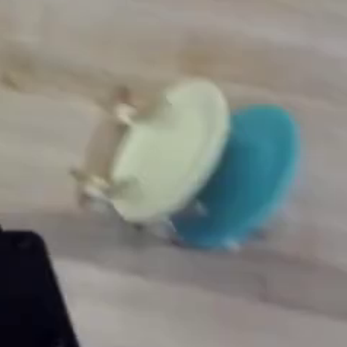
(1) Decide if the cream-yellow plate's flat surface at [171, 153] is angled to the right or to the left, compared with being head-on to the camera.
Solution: left
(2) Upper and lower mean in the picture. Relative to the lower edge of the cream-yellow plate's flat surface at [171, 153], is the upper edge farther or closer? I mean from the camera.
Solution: farther
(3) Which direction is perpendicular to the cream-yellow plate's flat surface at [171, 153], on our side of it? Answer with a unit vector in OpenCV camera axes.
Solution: x=-0.76, y=-0.40, z=-0.51
